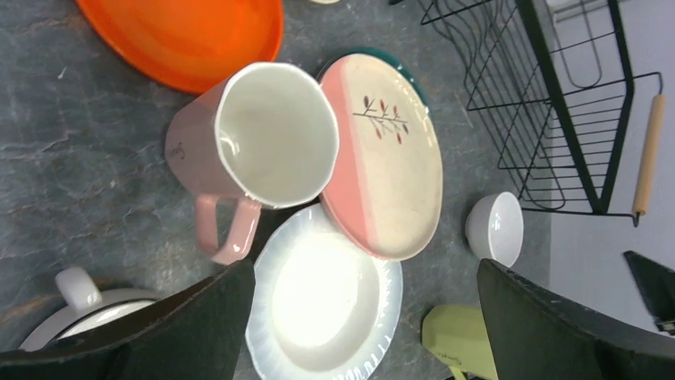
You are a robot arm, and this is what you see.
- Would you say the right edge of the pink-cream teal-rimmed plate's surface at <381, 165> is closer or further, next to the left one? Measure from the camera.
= further
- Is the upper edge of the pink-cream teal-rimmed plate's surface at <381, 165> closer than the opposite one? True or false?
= false
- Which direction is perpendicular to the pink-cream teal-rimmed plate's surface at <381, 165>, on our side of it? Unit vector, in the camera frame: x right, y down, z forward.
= x=0.71, y=-0.17, z=-0.69
